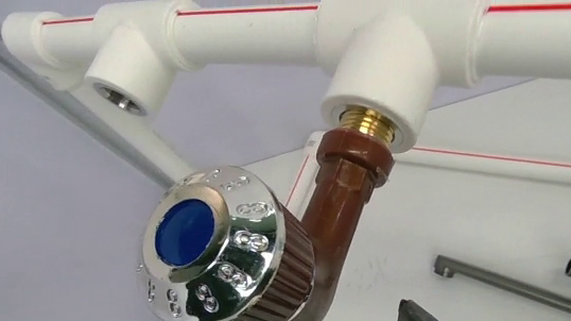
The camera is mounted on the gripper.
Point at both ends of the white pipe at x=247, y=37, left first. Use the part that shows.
x=173, y=36 and x=316, y=39

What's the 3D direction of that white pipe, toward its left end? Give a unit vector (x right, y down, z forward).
[-0.77, -0.15, 0.62]

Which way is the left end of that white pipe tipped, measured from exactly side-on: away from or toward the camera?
Away

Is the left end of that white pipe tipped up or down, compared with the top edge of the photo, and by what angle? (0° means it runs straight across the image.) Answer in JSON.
{"direction": "up", "degrees": 1}

